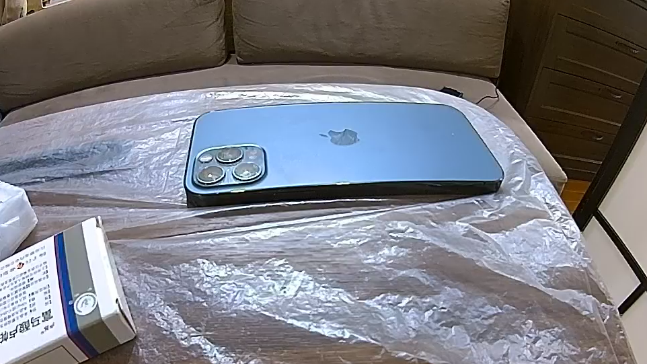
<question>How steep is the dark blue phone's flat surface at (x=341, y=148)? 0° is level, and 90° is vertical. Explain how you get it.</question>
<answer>Normal (right, down, forward): [0.04, -0.77, -0.64]
Up: [0.03, -0.77, -0.63]
Result: 1 degree</answer>
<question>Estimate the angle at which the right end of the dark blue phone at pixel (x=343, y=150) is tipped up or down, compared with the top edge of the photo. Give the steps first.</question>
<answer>Ends: right (x=504, y=154); left (x=182, y=160)
Result: 1 degree up</answer>
